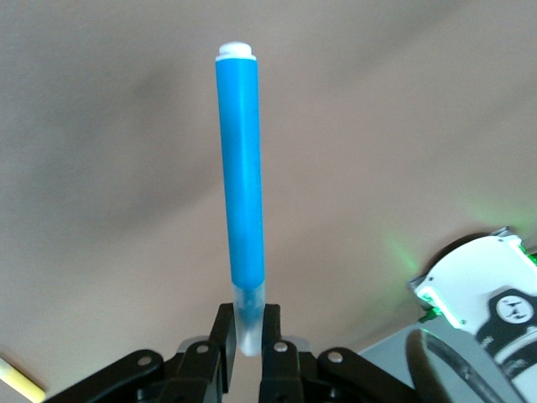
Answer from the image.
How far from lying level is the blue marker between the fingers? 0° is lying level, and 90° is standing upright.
19°
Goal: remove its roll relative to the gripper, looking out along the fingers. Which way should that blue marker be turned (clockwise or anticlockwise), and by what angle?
Turn it clockwise by 1°
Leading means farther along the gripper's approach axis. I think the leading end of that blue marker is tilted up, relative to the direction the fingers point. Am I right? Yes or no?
No
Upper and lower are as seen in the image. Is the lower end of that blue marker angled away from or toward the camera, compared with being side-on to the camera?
Away
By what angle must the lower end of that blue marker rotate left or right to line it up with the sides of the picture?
Turn it left by 3°
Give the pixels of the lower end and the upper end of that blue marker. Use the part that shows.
x=253, y=355 and x=235, y=42
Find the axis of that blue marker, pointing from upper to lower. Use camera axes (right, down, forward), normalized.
(0.03, 0.93, 0.38)
